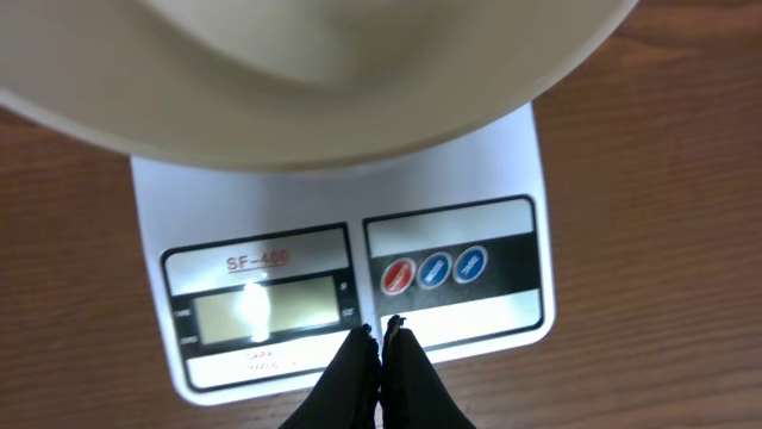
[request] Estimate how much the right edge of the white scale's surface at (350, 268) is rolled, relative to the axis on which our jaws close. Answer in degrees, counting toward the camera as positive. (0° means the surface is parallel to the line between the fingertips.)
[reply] -7
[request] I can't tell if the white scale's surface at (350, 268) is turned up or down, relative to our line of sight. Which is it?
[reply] Down.
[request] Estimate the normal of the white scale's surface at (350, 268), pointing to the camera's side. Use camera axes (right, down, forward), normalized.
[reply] x=0.11, y=0.09, z=-0.99
